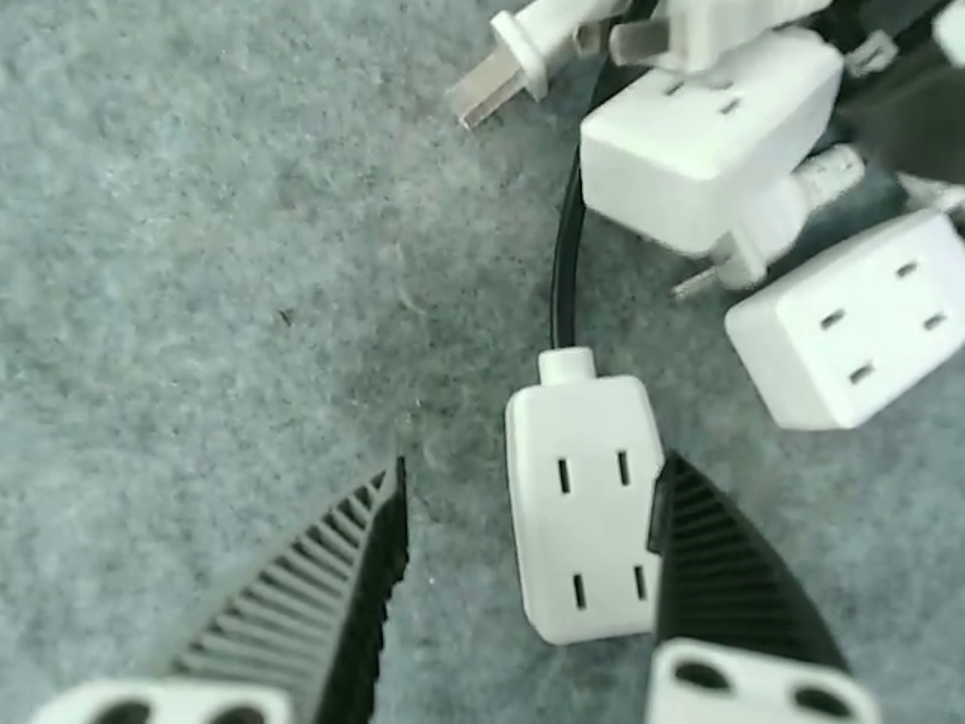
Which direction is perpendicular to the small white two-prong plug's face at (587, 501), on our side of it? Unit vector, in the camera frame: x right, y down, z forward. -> x=0.06, y=-0.15, z=-0.99
